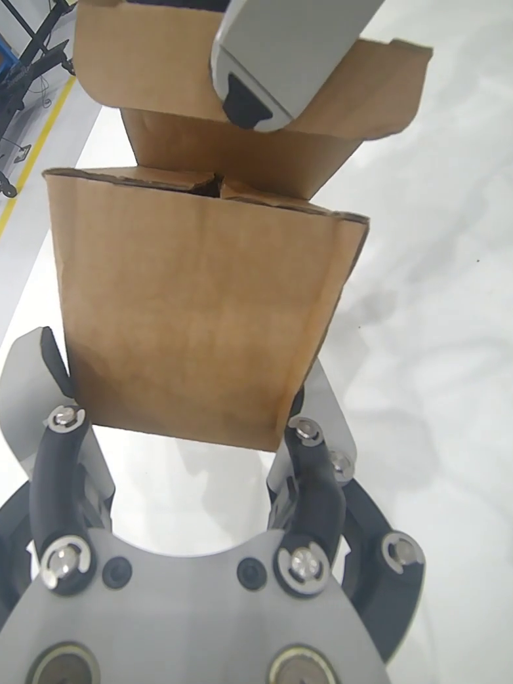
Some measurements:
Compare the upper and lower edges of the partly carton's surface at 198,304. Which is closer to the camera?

Upper.

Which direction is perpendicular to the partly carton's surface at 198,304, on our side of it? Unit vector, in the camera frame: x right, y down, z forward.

(0.08, 0.48, -0.87)

